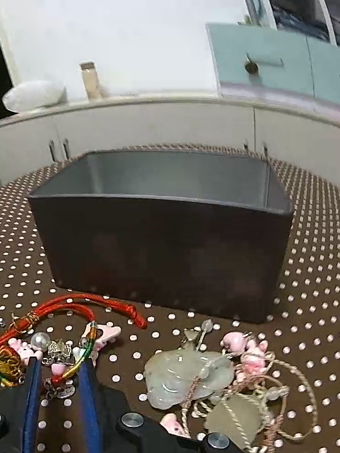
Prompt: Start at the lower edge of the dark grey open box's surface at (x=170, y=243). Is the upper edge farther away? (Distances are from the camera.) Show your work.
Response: Normal (right, down, forward): x=-0.18, y=0.48, z=-0.86
Result: No

